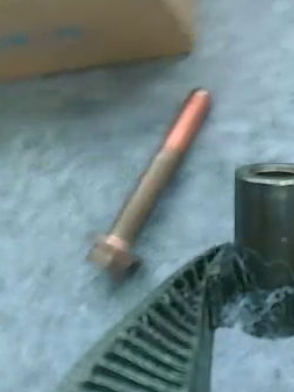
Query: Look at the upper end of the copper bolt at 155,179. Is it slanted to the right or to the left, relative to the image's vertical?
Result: right
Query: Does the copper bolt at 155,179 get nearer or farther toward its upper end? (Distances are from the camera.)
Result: farther
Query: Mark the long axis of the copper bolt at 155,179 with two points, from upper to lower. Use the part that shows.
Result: 206,90 and 99,274
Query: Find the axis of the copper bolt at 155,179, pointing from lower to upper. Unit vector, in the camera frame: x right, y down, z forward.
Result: (0.48, -0.87, 0.15)
